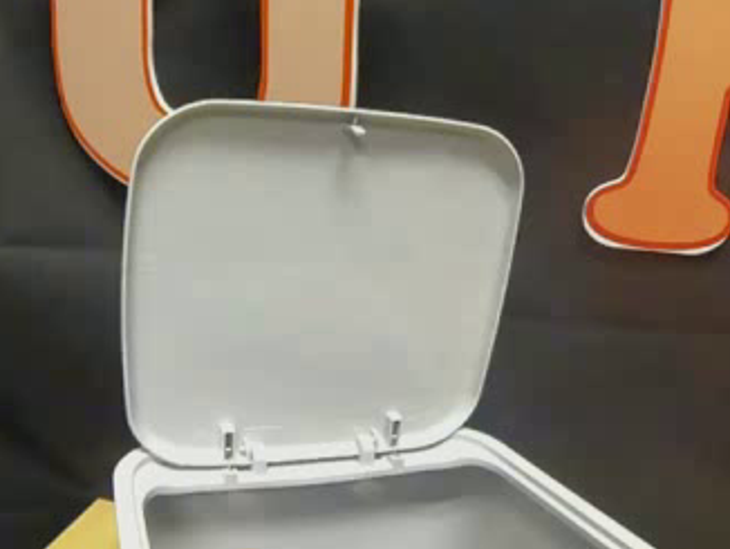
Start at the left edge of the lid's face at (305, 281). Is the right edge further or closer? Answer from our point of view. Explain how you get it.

Normal (right, down, forward): (0.39, 0.34, -0.86)
Result: further

